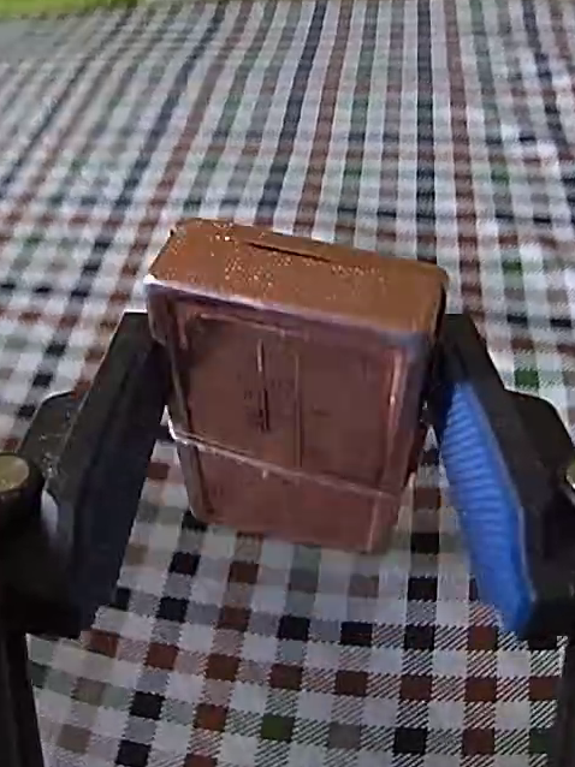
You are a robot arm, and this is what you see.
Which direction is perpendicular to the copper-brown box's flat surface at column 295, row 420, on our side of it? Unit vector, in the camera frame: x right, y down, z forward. (-0.22, 0.70, -0.69)
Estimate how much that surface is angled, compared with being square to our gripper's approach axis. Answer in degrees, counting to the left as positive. 13
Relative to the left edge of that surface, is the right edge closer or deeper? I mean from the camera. Closer.
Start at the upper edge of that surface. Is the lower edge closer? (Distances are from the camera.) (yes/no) No.
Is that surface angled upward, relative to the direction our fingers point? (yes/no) No.
